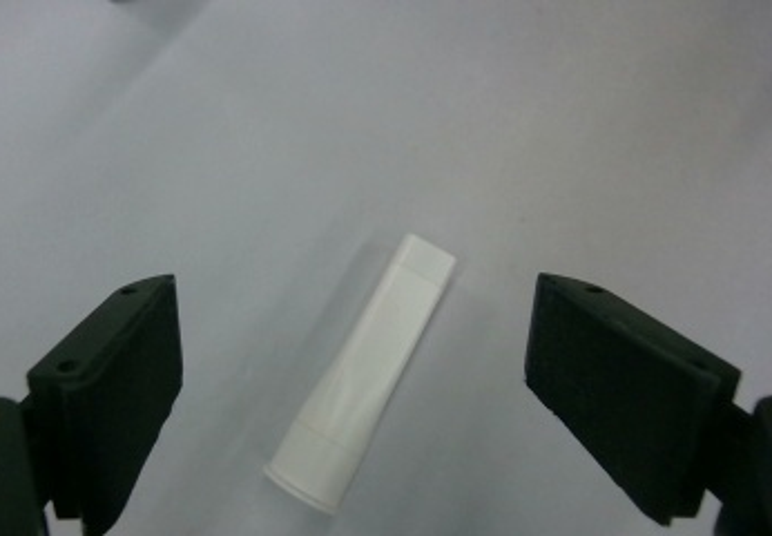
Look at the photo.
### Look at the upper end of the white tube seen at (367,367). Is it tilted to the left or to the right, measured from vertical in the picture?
right

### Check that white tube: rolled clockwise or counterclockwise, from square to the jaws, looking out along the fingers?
CW

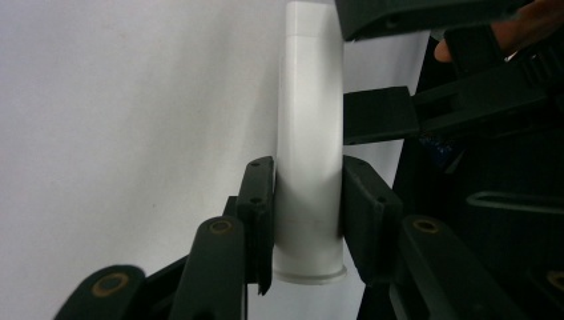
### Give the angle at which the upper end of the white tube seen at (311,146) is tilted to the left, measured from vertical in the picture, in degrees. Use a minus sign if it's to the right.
-1

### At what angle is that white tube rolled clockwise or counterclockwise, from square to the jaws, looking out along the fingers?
CW by 2 degrees

